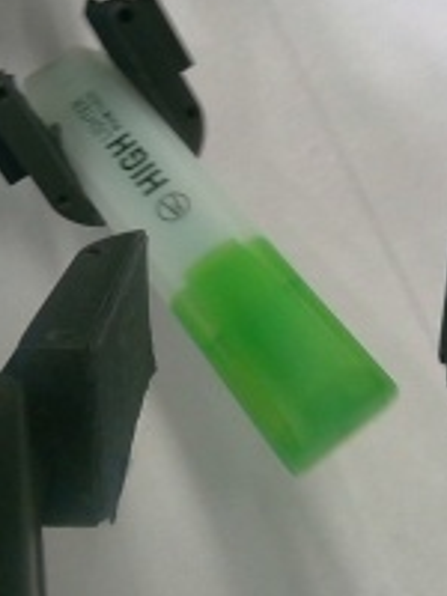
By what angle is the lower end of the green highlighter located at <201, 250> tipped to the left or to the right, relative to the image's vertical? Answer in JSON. {"direction": "right", "degrees": 38}
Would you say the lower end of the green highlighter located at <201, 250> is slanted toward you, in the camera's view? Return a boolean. true
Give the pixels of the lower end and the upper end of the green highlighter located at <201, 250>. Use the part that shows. <348, 435> and <51, 61>
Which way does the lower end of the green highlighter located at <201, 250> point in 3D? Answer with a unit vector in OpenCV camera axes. [0.55, 0.71, -0.43]
